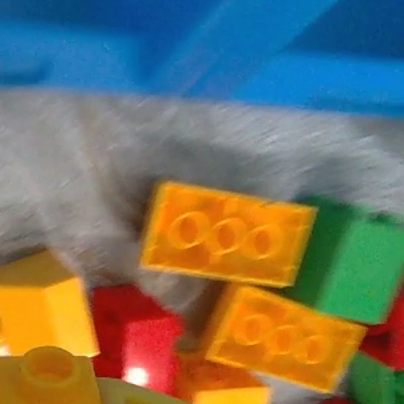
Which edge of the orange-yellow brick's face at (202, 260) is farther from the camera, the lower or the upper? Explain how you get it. Normal (right, down, forward): (0.52, 0.19, -0.83)
Result: Lower
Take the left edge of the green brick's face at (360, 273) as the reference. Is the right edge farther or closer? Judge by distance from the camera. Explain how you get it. Normal (right, down, forward): (0.52, 0.20, -0.83)
Result: Farther
